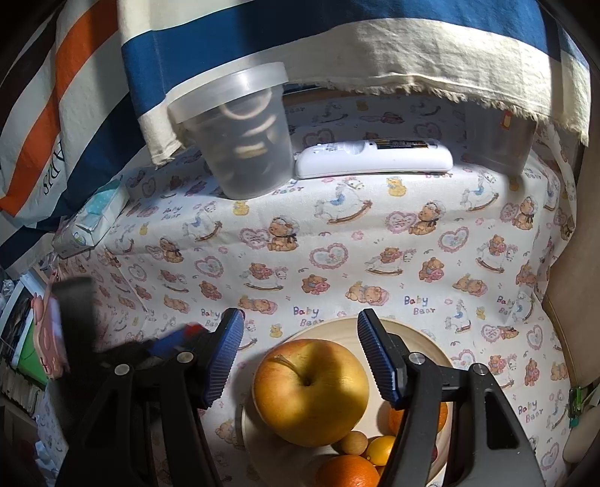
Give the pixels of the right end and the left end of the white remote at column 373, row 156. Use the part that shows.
column 452, row 156 and column 294, row 164

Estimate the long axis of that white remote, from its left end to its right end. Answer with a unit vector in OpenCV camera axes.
(0.95, -0.03, -0.31)

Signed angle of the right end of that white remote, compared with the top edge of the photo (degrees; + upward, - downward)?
3

